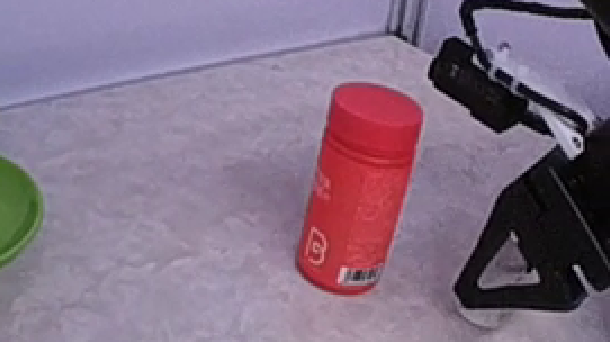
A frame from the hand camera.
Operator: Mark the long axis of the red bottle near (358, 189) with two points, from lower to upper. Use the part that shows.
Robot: (333, 291) and (378, 85)
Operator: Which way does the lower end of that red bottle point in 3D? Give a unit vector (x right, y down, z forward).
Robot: [-0.17, 0.88, 0.44]
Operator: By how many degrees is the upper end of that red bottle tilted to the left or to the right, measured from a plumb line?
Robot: 1° left
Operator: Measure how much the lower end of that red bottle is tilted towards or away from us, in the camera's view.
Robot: 27° away
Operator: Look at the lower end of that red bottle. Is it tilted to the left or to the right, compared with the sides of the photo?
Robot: Left
